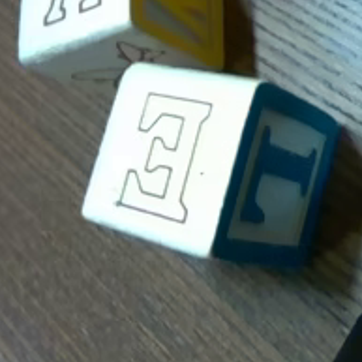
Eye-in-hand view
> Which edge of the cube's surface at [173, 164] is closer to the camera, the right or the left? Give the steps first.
Normal (right, down, forward): (-0.65, -0.14, -0.75)
Result: the right edge
